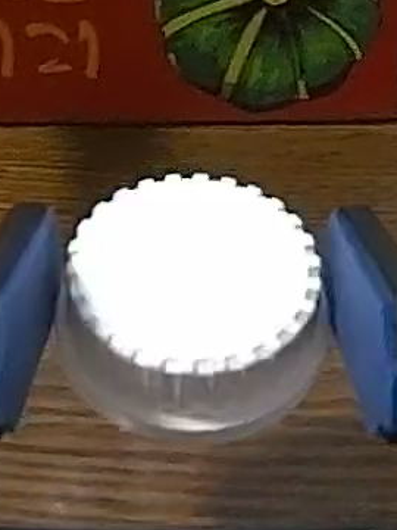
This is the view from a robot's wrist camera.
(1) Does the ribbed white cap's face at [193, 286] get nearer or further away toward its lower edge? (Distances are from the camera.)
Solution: nearer
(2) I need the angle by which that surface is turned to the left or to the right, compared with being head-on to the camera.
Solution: 0 deg
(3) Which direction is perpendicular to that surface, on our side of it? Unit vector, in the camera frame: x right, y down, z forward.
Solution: (0.00, -0.69, -0.72)
